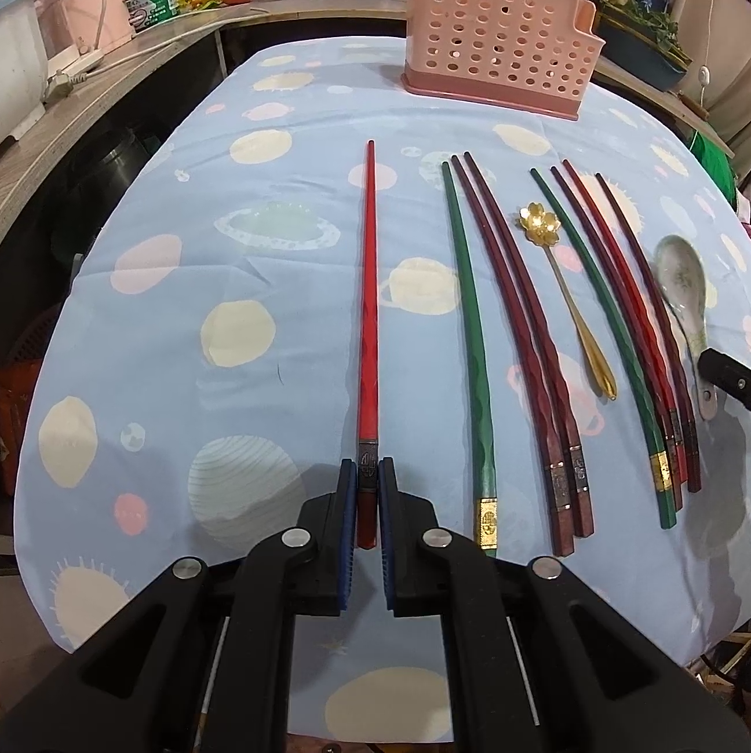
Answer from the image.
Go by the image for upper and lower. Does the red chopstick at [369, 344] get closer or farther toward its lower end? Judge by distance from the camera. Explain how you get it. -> Ends: lower [366, 549]; upper [370, 140]
Axis, upper to lower (right, down, forward): [0.00, 0.92, -0.39]
Result: closer
